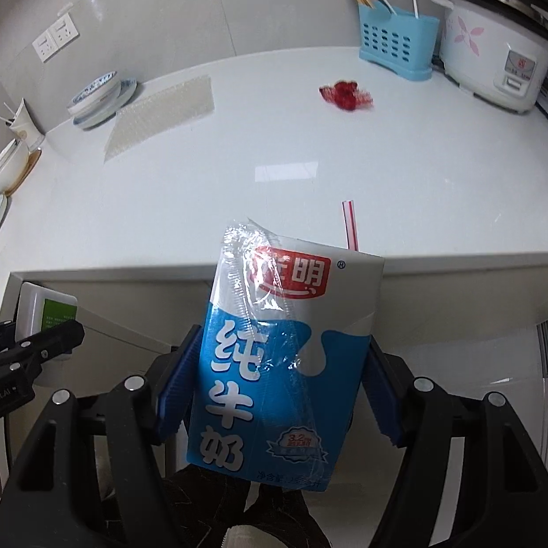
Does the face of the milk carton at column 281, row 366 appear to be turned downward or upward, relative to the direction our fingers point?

up

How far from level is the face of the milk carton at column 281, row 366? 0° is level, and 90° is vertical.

16 degrees

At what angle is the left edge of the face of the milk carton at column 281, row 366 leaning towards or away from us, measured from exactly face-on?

4 degrees away

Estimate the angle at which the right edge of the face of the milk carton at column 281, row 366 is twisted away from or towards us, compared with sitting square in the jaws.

4 degrees towards

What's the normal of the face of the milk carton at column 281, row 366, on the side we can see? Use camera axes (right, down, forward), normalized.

(-0.09, -0.14, -0.99)

